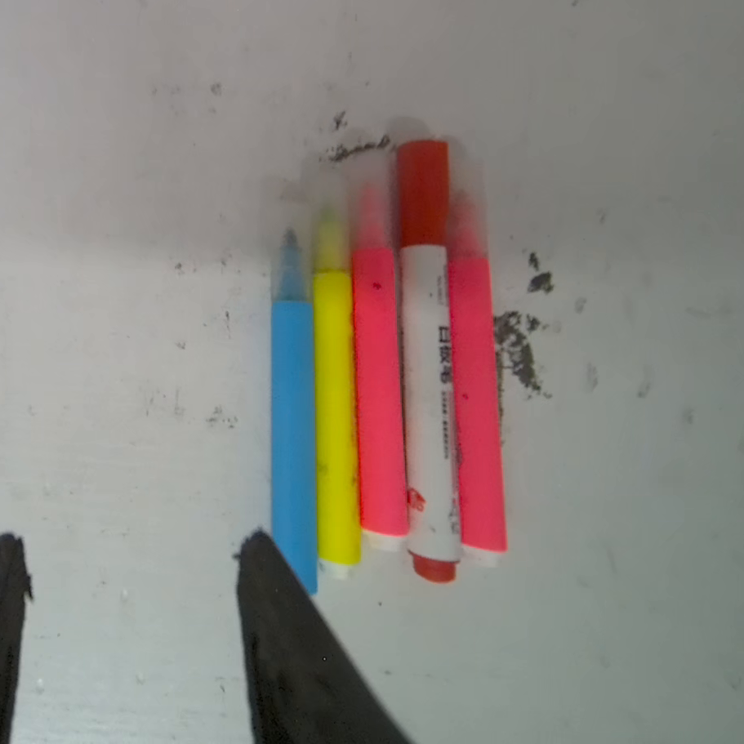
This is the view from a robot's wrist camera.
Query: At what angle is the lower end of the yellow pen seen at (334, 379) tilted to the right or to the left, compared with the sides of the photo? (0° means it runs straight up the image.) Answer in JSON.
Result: {"direction": "right", "degrees": 1}
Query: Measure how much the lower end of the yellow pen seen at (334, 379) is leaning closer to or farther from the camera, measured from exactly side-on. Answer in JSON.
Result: {"direction": "closer", "degrees": 1}
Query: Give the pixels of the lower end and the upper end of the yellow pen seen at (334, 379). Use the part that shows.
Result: (338, 577) and (331, 204)
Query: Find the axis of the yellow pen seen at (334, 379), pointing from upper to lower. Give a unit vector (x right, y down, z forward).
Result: x=-0.01, y=1.00, z=-0.03
